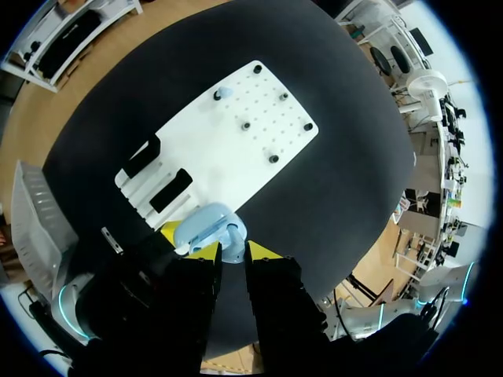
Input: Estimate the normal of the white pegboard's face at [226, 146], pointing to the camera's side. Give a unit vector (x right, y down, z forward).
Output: x=0.22, y=0.11, z=-0.97
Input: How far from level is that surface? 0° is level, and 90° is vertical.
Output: 0°
